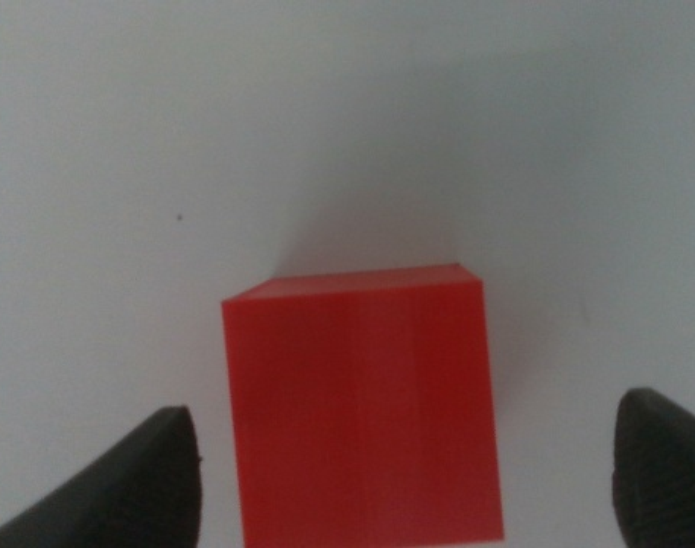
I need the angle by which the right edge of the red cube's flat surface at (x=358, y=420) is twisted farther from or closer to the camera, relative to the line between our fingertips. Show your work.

Normal (right, down, forward): [-0.04, 0.00, -1.00]
Line between the fingertips: [1.00, -0.03, -0.07]
Result: farther from the camera by 2 degrees

